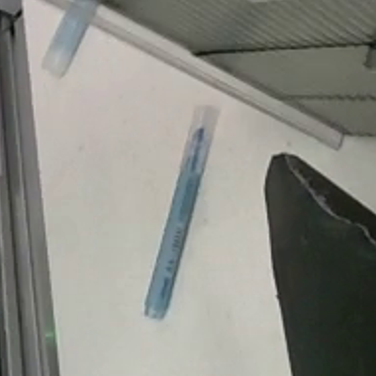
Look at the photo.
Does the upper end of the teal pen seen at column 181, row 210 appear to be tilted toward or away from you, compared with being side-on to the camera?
Away
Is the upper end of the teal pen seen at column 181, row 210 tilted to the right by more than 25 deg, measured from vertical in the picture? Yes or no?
No
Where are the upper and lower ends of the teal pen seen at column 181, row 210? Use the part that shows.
column 208, row 106 and column 154, row 319
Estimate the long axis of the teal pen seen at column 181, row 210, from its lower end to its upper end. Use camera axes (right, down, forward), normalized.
x=0.25, y=-0.95, z=0.18
